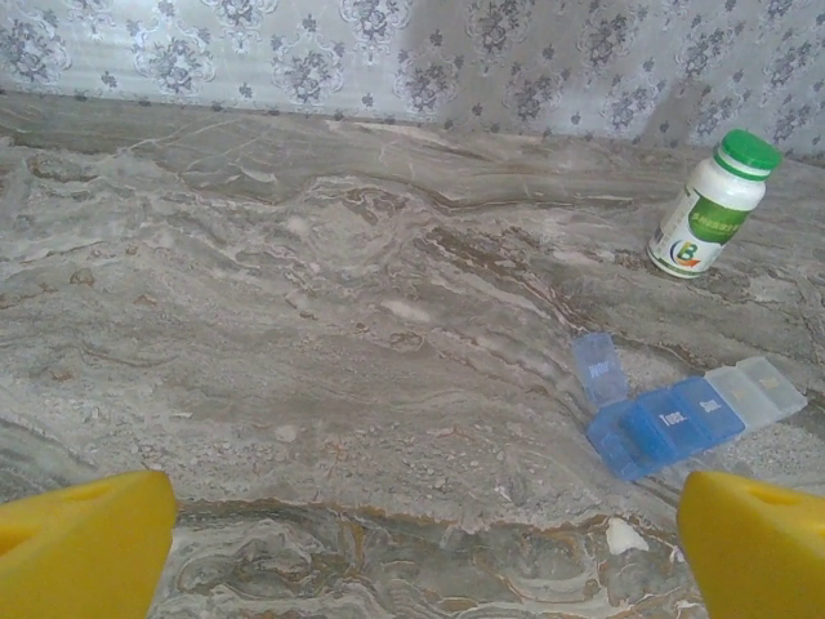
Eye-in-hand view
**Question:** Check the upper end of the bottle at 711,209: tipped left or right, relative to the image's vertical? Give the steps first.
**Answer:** Ends: upper 760,138; lower 667,272
Result: Right.

